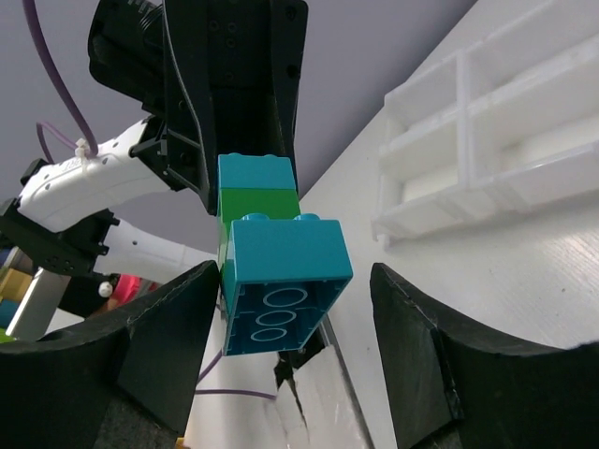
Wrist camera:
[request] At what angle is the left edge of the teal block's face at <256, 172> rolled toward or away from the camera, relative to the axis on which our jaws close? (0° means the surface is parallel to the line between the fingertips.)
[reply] toward the camera by 13°
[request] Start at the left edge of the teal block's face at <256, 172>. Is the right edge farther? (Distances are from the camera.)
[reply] yes
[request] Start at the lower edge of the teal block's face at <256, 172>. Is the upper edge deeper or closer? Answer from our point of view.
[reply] deeper
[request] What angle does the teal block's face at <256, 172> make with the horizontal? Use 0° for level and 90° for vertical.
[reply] 60°
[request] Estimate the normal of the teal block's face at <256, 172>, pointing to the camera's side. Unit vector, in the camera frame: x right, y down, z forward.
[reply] (0.21, -0.61, -0.76)
